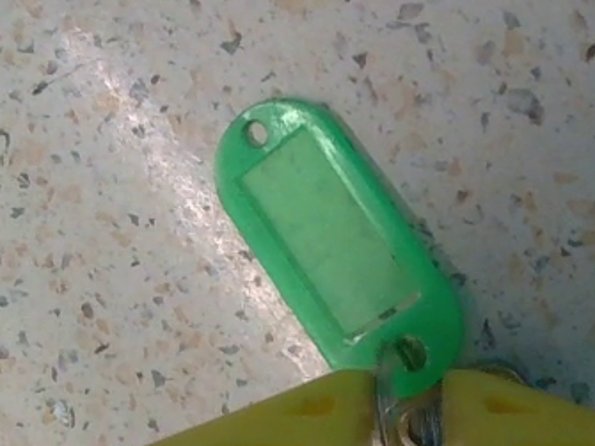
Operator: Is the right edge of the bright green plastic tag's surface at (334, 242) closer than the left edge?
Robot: yes
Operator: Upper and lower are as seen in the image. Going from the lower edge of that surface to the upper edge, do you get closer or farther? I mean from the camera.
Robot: closer
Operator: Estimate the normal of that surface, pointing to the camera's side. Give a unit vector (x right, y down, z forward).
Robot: x=-0.38, y=0.21, z=-0.90
